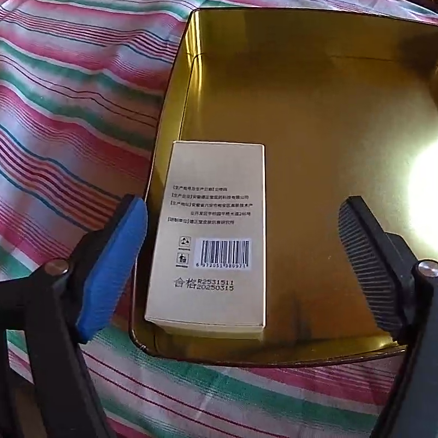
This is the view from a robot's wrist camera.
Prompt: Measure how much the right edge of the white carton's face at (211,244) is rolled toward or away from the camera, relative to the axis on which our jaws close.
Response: toward by 2 degrees

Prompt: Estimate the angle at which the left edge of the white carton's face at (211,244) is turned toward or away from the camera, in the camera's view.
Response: away by 6 degrees

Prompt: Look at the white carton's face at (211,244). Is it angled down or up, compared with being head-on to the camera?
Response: up

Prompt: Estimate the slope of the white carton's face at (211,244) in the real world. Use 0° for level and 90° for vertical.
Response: 3 degrees

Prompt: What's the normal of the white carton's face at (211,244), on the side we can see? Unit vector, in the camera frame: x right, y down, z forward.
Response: (-0.07, -0.44, -0.89)

